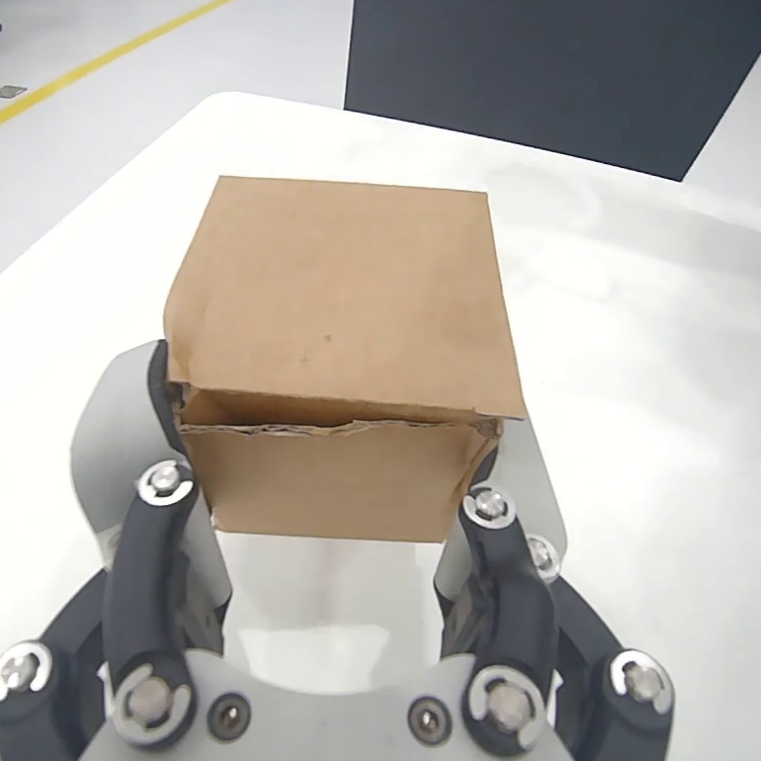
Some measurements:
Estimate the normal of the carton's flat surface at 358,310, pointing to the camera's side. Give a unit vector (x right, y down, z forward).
x=0.08, y=-0.58, z=-0.81

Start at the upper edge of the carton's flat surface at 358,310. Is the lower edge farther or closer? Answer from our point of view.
closer

